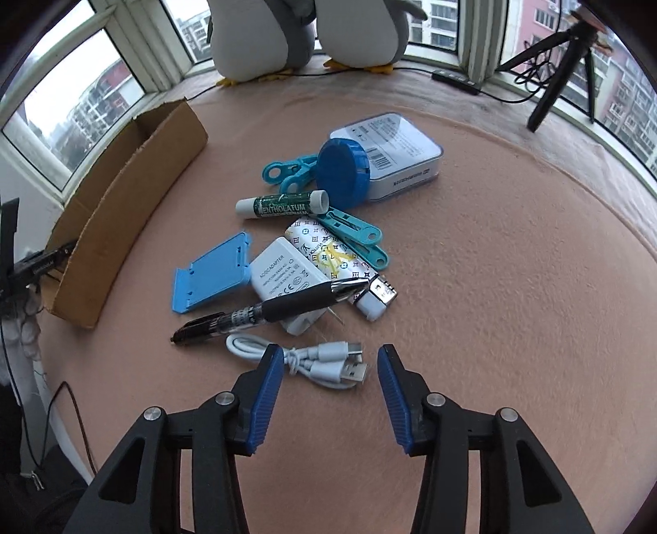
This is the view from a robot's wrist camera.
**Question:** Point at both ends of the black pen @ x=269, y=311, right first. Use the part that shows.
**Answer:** x=369, y=282 and x=170, y=338

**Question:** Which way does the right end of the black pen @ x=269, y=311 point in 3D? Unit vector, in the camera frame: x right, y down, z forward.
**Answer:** x=0.91, y=-0.29, z=-0.31

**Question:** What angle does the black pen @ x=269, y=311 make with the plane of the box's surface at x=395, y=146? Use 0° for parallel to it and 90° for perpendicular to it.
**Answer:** 14°

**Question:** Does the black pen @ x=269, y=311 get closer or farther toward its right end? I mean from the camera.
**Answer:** closer

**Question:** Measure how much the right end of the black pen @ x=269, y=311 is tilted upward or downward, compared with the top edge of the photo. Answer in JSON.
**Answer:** {"direction": "up", "degrees": 16}

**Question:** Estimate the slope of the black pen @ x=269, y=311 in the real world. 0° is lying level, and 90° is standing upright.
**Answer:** 15°

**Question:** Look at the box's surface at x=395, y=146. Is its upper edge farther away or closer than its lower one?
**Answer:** farther away

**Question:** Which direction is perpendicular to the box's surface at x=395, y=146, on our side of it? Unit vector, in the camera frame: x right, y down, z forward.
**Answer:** x=-0.17, y=-0.40, z=-0.90

